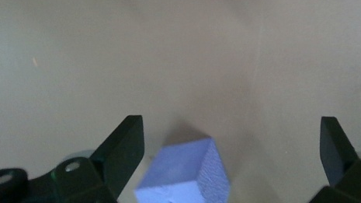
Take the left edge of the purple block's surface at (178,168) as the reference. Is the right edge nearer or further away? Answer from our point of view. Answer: Nearer
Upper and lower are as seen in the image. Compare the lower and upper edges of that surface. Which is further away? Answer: The upper edge
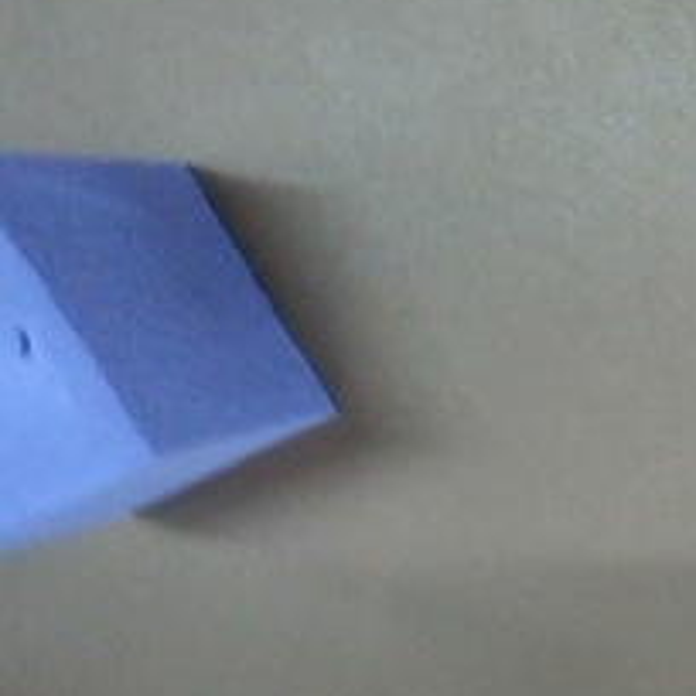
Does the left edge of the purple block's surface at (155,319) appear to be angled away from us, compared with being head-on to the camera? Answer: No
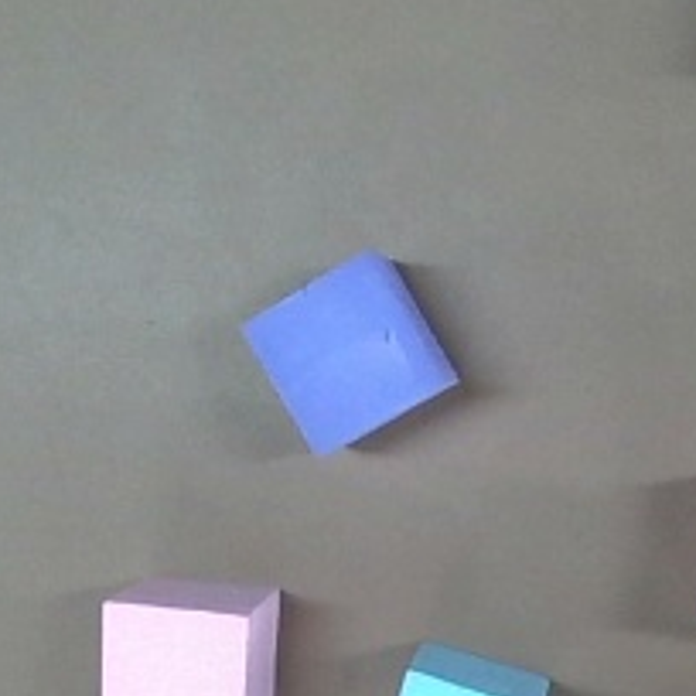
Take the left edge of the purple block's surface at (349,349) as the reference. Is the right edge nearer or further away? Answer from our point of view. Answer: Nearer
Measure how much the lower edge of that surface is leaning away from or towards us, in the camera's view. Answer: 0 deg
